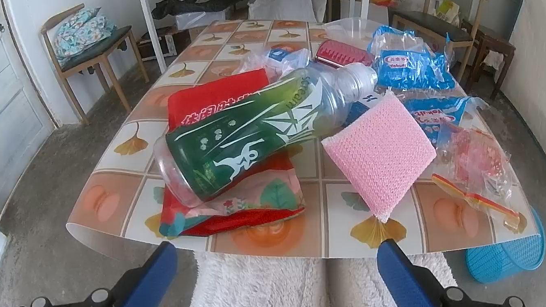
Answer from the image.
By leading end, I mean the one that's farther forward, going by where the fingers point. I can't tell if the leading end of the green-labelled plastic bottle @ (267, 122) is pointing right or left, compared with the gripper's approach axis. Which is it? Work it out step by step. Ends: right (375, 71); left (163, 180)
Axis, left to right (right, down, forward): (0.85, -0.47, 0.23)
Fingers: (0.01, -0.18, 0.98)
Result: right
